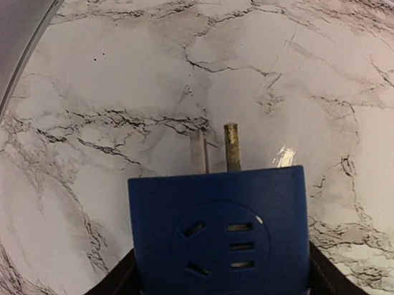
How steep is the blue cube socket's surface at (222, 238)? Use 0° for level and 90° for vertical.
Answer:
0°.
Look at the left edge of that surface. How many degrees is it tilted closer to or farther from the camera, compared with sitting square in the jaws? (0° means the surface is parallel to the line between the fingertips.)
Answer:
Farther from the camera by 1°.
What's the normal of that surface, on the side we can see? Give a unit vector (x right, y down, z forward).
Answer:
x=-0.13, y=-0.10, z=-0.99
